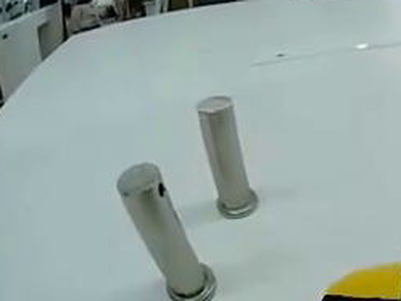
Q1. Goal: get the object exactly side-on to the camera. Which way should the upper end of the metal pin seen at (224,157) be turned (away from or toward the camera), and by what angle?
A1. Turn it away from the camera by 31°.

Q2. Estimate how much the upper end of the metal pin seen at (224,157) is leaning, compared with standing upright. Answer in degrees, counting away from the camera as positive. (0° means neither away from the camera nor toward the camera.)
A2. 1

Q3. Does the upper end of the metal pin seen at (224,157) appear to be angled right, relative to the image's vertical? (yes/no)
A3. No.

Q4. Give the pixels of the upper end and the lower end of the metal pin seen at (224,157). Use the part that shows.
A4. (212,97) and (241,217)

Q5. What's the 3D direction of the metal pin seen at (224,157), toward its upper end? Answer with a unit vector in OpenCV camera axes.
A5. (-0.23, -0.85, -0.47)

